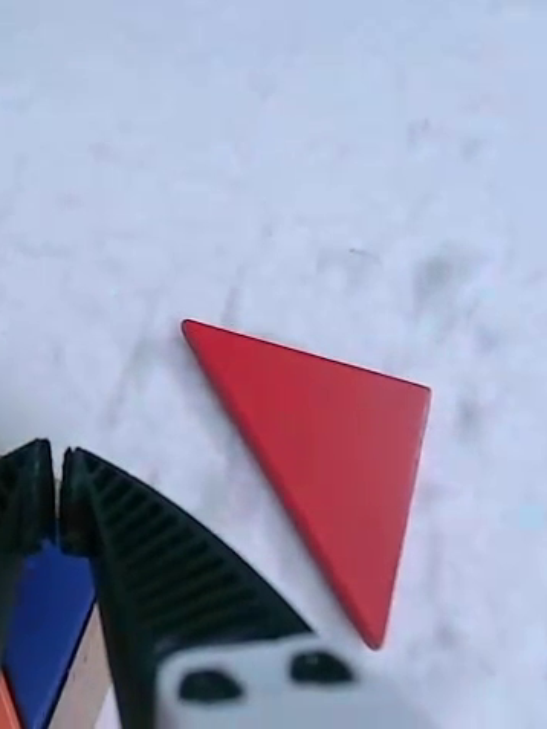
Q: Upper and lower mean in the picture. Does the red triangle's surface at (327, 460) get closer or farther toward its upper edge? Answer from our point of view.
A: farther
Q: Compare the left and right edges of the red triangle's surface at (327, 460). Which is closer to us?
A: the left edge
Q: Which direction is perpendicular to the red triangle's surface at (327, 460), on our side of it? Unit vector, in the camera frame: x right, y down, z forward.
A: x=0.17, y=-0.38, z=-0.91
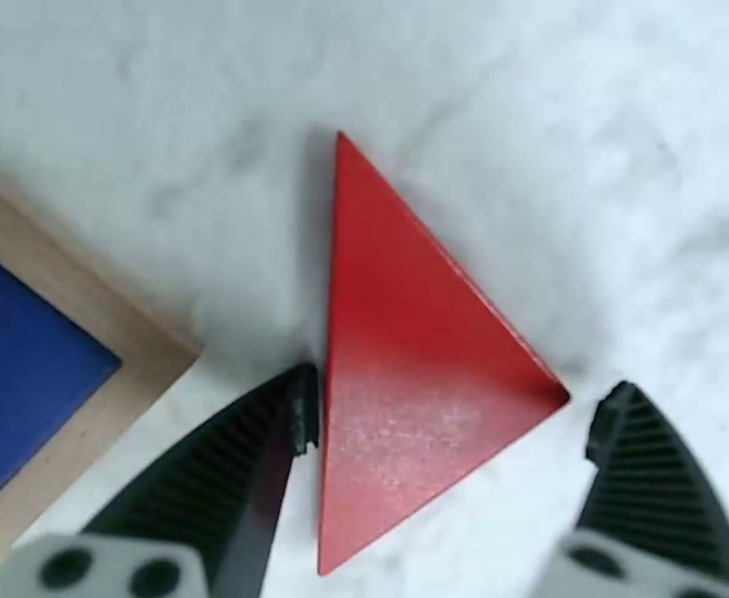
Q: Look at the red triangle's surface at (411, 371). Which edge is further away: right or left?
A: the right edge
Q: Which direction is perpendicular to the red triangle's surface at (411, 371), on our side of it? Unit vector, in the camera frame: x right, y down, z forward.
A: x=0.09, y=0.33, z=-0.94
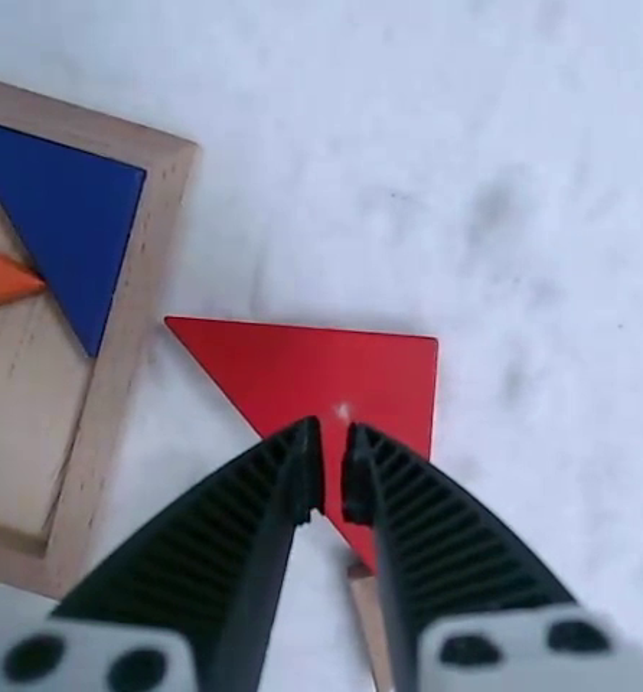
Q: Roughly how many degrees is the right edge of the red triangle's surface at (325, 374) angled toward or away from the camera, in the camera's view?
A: 0°
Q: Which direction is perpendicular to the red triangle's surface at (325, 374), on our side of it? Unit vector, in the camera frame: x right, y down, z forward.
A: x=-0.01, y=0.08, z=-1.00
